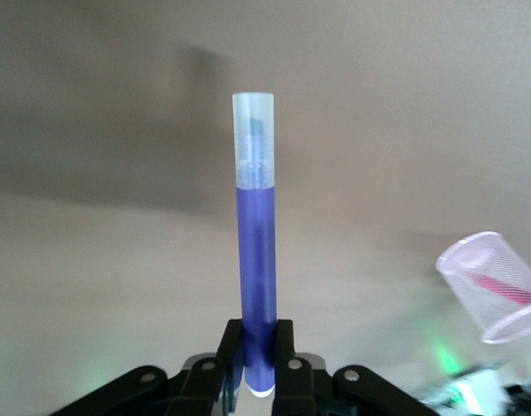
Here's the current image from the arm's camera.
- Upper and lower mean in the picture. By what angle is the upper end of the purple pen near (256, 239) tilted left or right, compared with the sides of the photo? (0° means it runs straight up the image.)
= 1 degree left
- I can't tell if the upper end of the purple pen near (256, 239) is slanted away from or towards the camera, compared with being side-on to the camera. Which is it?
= Towards
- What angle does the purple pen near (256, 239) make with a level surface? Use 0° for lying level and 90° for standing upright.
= 30 degrees
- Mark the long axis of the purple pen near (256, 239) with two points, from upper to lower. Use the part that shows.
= (252, 93) and (260, 396)
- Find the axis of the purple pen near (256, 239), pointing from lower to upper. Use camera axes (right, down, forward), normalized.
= [-0.02, -0.97, -0.23]
